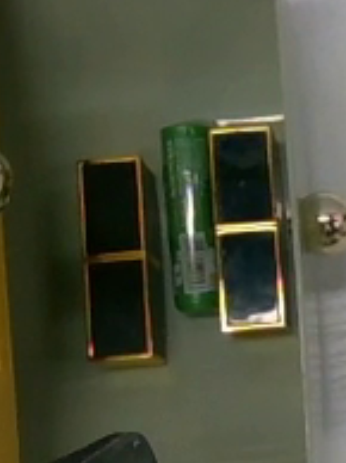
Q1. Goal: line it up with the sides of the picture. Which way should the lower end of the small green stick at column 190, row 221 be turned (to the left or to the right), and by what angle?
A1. turn it to the left by 4°

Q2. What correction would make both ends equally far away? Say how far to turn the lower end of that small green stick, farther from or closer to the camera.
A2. turn it farther from the camera by 10°

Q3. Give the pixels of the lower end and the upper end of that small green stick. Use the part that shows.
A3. column 197, row 316 and column 182, row 122

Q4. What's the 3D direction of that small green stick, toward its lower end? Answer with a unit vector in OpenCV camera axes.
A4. x=0.06, y=0.99, z=-0.16

